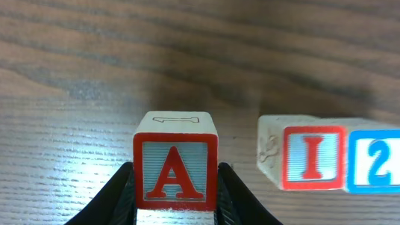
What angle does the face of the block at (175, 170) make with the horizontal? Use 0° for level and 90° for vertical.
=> 3 degrees
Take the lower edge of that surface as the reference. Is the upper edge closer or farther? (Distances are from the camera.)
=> closer
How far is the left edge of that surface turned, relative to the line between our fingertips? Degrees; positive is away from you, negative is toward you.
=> 1
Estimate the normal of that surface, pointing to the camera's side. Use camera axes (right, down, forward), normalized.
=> x=0.09, y=0.14, z=-0.99
